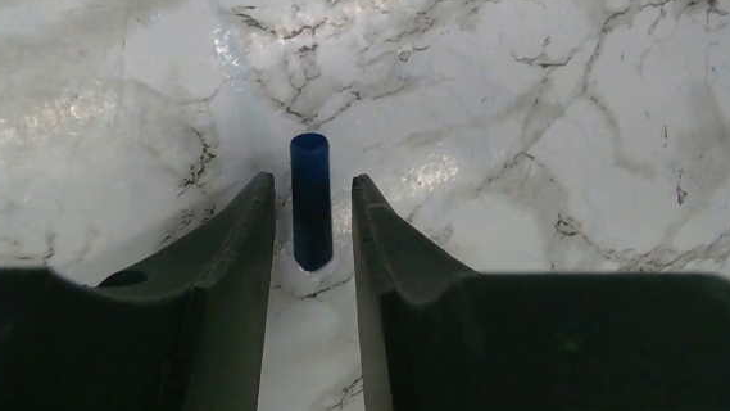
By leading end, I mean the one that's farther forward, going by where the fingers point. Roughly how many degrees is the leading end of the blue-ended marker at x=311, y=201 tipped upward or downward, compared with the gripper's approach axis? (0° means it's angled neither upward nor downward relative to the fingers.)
up by 59 deg
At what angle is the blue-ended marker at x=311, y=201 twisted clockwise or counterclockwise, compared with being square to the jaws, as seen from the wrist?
CCW by 2 deg
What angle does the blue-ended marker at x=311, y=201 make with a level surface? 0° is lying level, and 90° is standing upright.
18 deg
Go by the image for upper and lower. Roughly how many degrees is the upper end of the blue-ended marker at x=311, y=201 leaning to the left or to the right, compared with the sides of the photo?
left by 3 deg
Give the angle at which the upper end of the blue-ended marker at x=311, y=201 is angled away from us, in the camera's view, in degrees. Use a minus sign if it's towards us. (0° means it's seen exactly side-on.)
-28
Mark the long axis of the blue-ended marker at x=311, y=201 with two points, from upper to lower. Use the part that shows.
x=307, y=134 and x=314, y=270
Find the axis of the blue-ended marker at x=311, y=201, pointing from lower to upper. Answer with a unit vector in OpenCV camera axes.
(-0.01, -0.88, -0.47)
